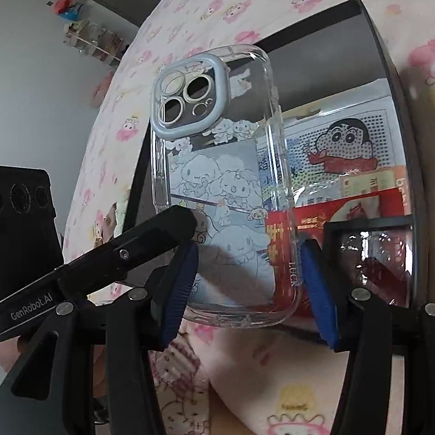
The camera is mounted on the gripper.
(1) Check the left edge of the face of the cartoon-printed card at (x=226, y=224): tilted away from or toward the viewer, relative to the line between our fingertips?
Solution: away from the viewer
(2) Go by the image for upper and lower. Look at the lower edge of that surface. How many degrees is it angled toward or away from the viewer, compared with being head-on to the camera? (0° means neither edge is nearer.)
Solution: away from the viewer by 3 degrees
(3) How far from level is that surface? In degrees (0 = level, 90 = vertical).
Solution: 29 degrees
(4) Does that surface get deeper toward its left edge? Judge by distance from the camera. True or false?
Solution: true
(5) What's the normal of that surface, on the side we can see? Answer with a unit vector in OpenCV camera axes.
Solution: [-0.38, 0.03, -0.93]
